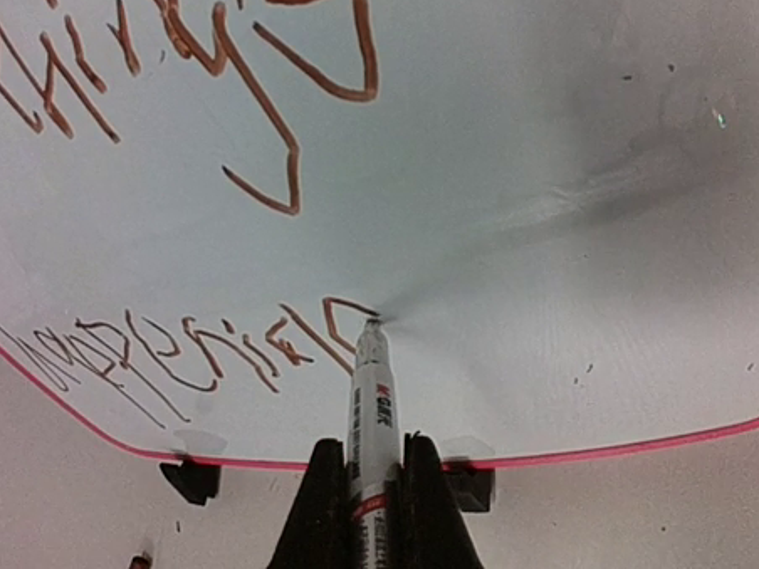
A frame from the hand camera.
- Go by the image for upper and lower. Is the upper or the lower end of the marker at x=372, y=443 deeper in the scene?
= upper
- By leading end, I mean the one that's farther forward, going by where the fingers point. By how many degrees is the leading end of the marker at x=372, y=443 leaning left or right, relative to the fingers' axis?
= 0 degrees
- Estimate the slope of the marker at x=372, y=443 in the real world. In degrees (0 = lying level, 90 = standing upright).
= 45 degrees
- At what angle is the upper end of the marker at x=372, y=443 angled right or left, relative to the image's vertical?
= 0 degrees
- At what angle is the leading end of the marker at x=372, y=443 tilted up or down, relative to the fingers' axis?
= 21 degrees down
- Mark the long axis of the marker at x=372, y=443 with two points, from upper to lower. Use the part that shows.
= x=373, y=319 and x=372, y=568
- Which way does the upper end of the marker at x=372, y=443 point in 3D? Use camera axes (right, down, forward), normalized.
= x=-0.01, y=-0.30, z=0.96
